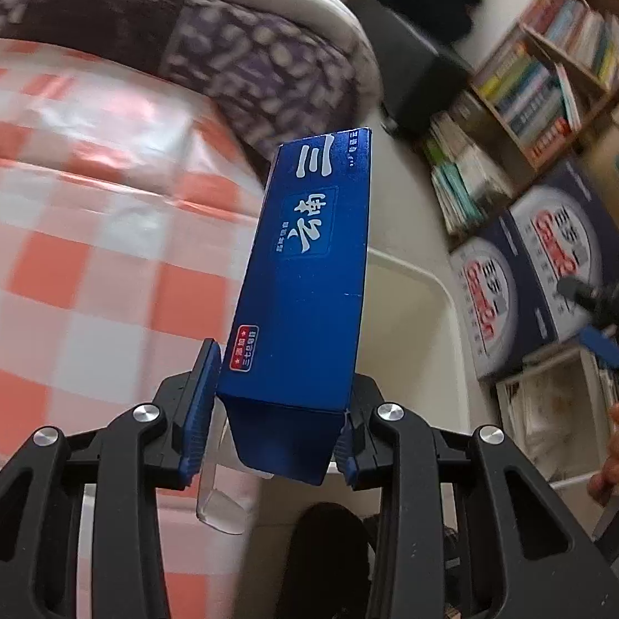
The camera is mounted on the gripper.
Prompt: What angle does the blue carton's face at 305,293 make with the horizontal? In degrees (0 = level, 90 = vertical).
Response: 38 degrees

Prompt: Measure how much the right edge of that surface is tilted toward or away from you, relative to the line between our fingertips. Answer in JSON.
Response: {"direction": "toward", "degrees": 17}

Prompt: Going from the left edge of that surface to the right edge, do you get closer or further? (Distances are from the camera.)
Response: closer

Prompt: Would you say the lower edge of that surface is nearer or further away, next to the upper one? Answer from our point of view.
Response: nearer

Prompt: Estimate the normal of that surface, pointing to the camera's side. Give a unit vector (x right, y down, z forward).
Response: [-0.18, -0.47, -0.86]

